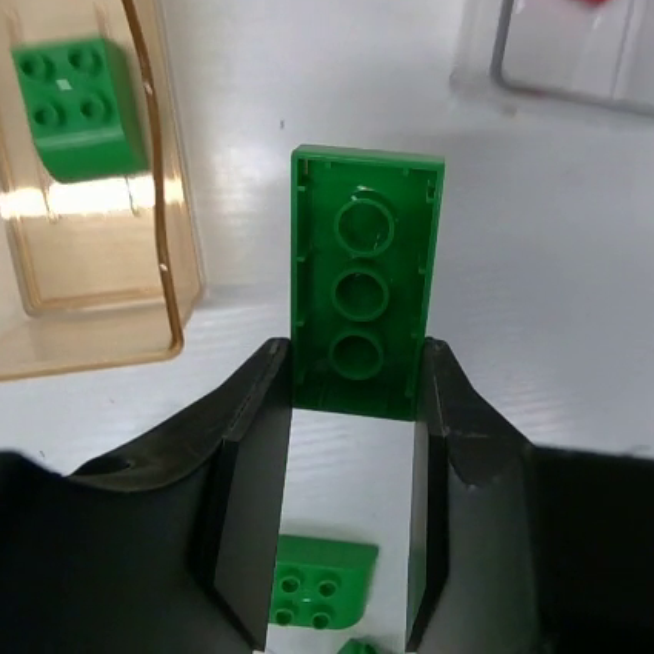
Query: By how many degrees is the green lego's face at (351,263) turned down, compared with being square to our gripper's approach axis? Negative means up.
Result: -32
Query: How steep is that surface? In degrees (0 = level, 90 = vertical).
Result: 13°
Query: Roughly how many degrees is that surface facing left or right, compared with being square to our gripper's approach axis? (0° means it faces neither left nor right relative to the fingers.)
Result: 6° left
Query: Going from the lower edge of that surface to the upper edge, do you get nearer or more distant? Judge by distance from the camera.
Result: nearer
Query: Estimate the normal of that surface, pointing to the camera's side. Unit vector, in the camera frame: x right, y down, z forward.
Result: x=-0.16, y=0.37, z=-0.91
